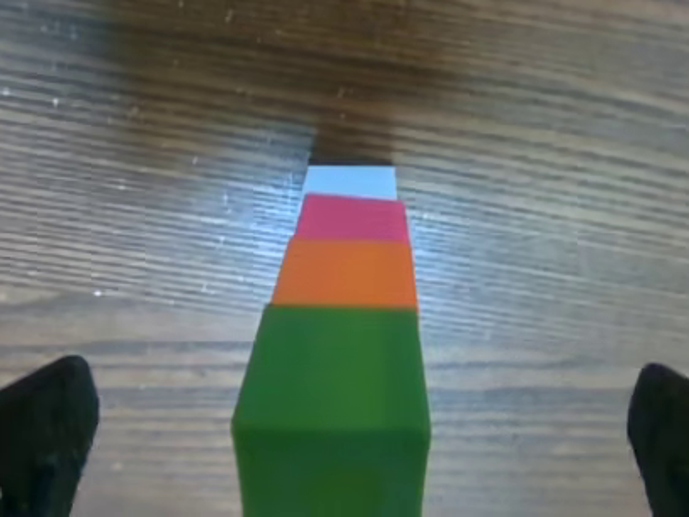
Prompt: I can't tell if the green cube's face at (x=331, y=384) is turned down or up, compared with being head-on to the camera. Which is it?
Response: up

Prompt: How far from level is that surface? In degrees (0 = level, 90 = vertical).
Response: 86°

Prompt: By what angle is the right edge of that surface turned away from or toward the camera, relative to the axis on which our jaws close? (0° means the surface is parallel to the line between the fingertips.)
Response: 2° away

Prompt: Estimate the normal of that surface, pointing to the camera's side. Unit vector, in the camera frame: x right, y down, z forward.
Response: x=0.03, y=-0.84, z=-0.54

